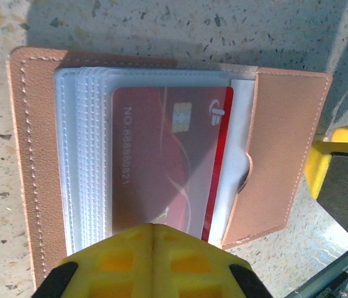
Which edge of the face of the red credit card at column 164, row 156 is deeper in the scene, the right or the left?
Right.
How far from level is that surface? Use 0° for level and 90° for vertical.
1°.
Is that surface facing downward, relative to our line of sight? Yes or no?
Yes.
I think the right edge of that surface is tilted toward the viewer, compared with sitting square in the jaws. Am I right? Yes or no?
No.
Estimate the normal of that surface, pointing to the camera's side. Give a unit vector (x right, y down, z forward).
[0.61, 0.30, -0.73]
